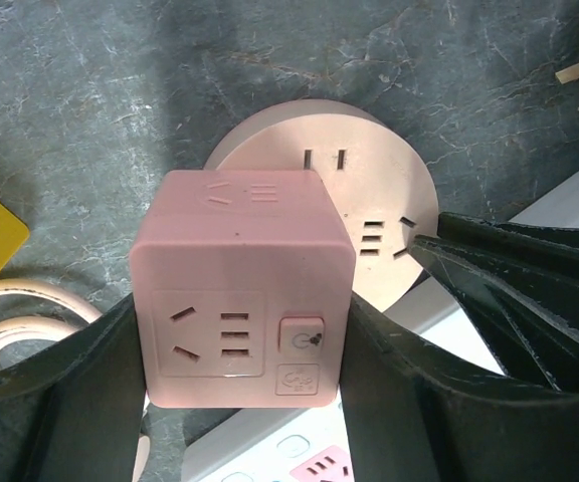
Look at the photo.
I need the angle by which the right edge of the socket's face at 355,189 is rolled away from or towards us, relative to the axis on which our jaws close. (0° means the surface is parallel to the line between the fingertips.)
Away by 3°.
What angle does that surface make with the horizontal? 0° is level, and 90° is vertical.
2°.
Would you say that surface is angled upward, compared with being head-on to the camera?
No.
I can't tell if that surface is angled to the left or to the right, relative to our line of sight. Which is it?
Right.
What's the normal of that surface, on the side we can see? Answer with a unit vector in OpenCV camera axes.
x=0.15, y=0.42, z=-0.89
